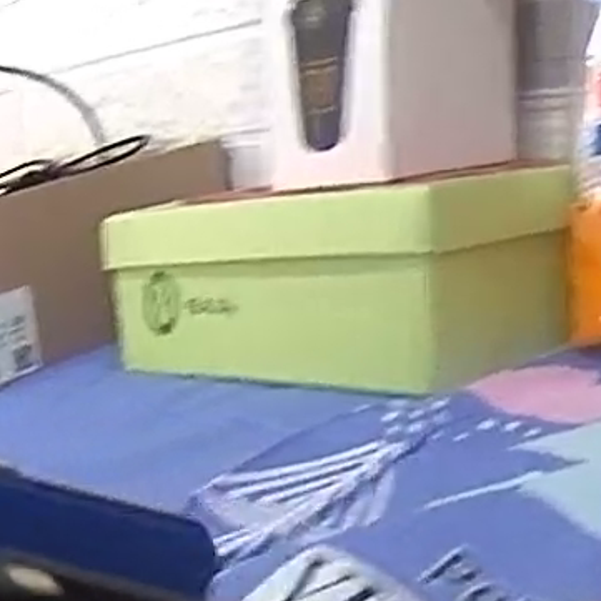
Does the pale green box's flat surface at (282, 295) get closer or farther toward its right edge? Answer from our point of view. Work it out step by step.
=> Normal (right, down, forward): x=-0.78, y=0.19, z=-0.60
Result: Closer.
